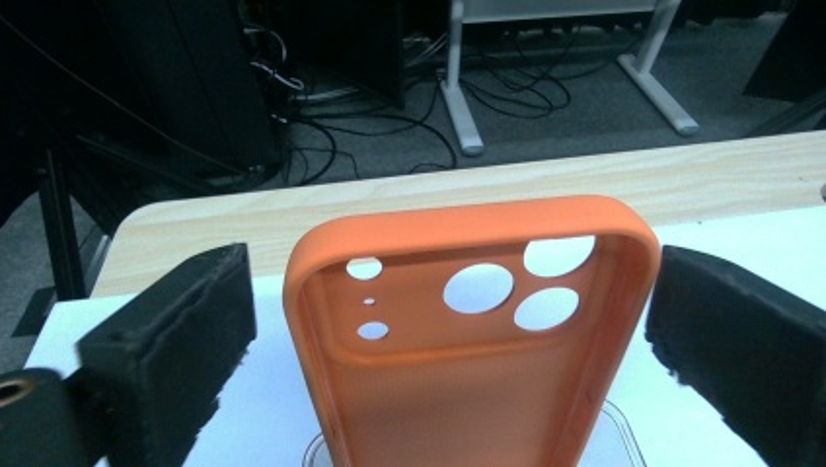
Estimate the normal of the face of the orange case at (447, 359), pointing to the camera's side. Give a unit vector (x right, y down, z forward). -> (0.10, 0.53, -0.84)
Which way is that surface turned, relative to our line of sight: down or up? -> Down.
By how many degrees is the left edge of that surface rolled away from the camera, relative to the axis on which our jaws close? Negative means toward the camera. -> -6
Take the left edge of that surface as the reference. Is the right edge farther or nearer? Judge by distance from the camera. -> Farther.
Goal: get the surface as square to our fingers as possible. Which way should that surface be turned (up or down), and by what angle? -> Turn it up by 15 deg.
